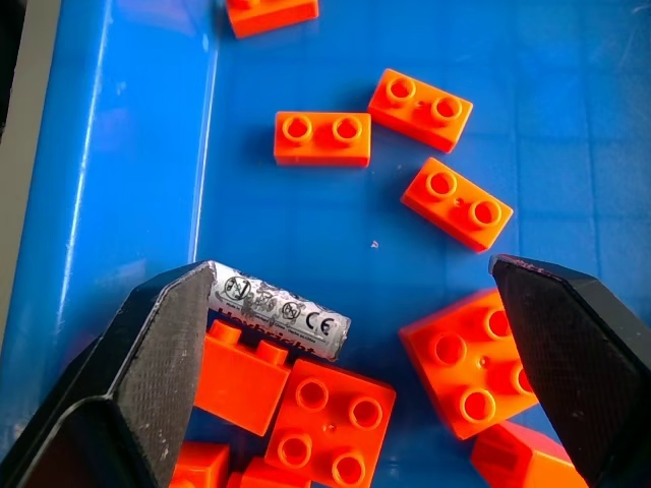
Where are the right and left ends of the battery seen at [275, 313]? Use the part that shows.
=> [344, 343] and [206, 283]
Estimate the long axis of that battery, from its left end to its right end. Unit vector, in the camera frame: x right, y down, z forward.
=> x=0.92, y=0.37, z=-0.09
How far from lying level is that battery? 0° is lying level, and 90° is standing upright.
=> 1 degree
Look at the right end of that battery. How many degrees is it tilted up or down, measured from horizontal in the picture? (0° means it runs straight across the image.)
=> 23 degrees down
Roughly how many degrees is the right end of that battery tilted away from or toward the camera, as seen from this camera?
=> 8 degrees toward
